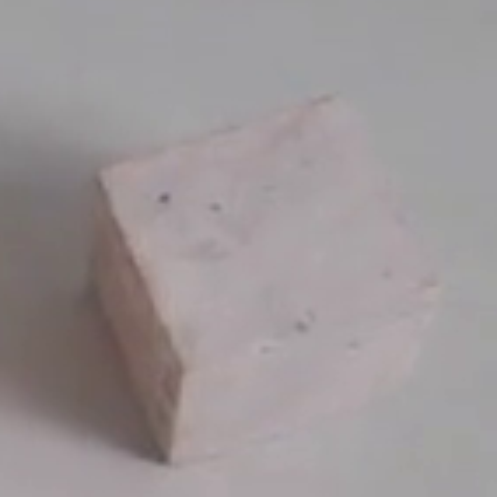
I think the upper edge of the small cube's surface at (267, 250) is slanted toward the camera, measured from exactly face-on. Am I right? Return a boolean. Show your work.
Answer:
Normal (right, down, forward): x=0.08, y=-0.49, z=-0.87
Result: false
